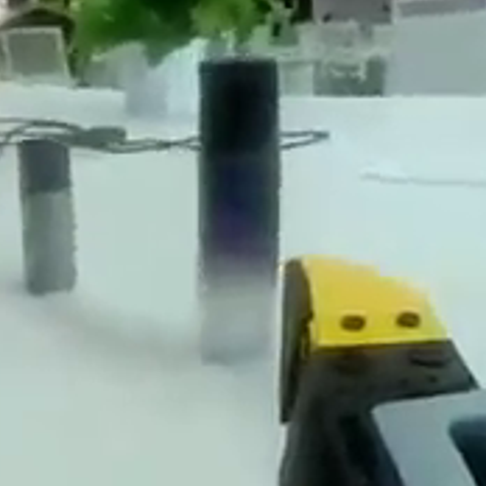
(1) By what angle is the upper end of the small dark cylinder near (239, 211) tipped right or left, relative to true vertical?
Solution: Right by 1°
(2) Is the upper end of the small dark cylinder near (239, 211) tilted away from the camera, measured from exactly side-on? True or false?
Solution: False
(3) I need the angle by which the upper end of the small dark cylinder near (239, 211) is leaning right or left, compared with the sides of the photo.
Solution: Right by 2°
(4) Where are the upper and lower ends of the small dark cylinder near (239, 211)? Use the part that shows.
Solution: (242, 59) and (230, 361)
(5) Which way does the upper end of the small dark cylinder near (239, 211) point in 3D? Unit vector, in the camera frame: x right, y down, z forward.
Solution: (0.02, -0.95, -0.32)
